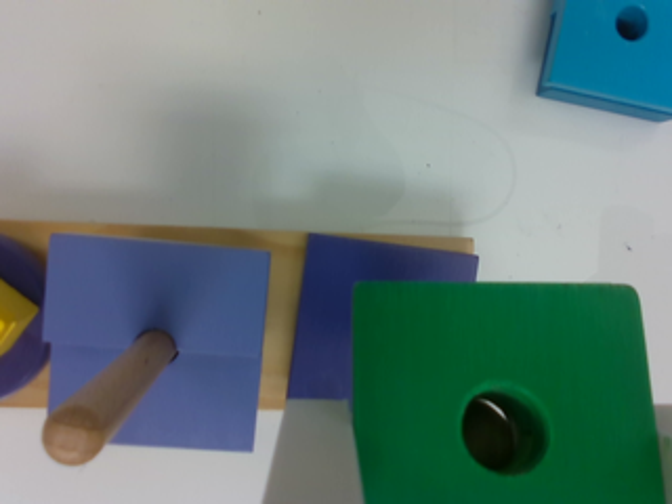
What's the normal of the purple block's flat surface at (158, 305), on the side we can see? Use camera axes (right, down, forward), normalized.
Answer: [0.10, 0.04, -0.99]
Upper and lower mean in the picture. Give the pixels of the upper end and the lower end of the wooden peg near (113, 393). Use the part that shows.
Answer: (168, 334) and (52, 458)
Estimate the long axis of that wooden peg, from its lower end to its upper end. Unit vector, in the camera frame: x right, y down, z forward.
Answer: [-0.06, -0.08, 0.99]
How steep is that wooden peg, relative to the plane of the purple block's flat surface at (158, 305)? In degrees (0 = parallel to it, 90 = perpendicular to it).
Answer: 87 degrees
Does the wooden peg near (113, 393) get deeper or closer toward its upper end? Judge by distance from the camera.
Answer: deeper
